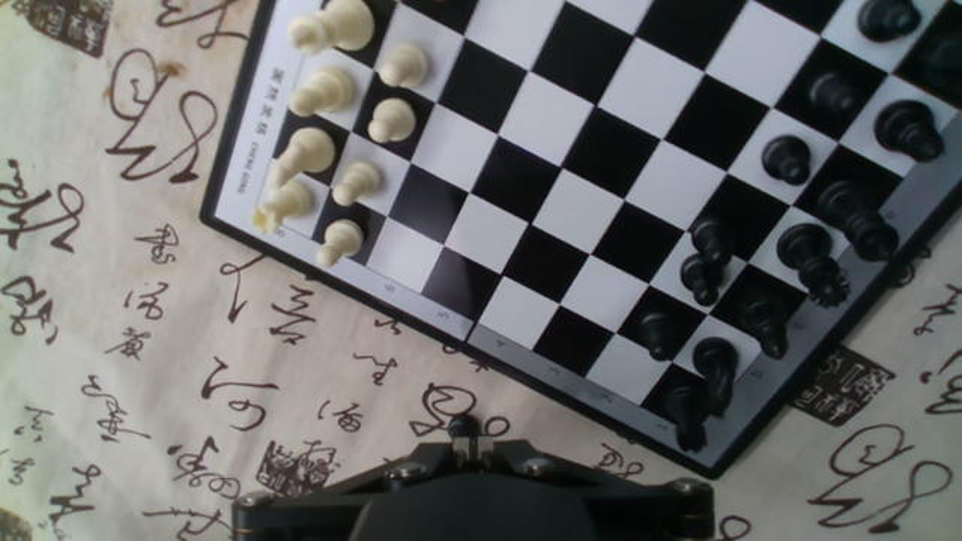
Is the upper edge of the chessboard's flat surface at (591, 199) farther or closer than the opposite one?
closer
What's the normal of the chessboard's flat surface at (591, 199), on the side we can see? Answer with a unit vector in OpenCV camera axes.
[-0.20, 0.43, -0.88]
